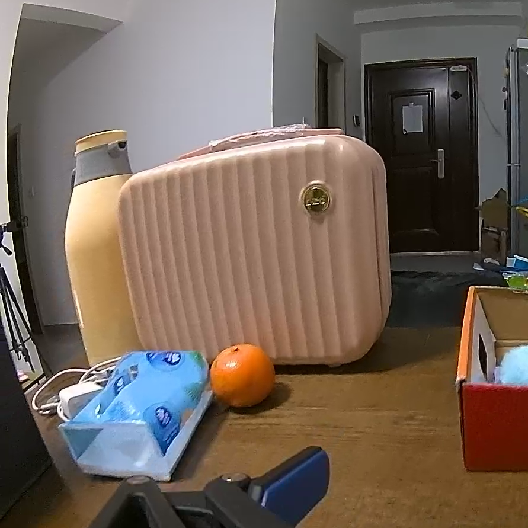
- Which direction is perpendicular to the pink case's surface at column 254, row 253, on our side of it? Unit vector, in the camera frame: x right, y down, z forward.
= x=-0.39, y=0.22, z=-0.89
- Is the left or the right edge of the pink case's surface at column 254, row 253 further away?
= Left
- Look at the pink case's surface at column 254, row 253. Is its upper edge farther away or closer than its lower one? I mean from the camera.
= Closer
